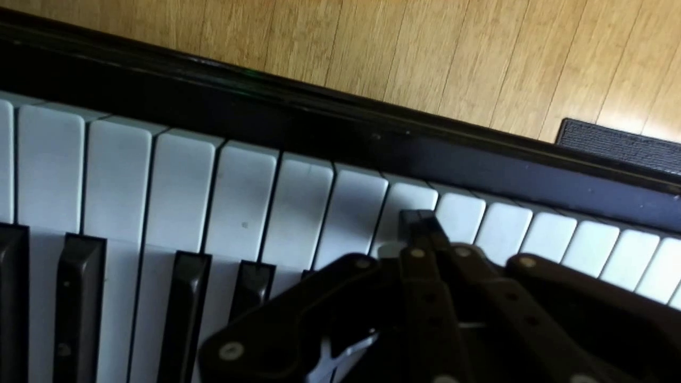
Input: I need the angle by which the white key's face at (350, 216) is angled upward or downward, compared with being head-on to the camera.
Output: Downward by 20 deg.
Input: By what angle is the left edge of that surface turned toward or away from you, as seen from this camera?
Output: Toward me by 8 deg.
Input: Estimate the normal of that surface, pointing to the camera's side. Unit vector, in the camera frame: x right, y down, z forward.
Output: x=0.11, y=0.28, z=-0.95
